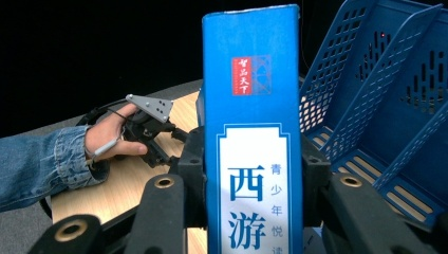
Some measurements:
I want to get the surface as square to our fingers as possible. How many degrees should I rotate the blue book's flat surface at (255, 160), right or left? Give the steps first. Normal (right, down, forward): [-0.10, -0.02, -0.99]
Fingers: [-0.01, -0.31, 0.95]
Result: Turn it 7 degrees right
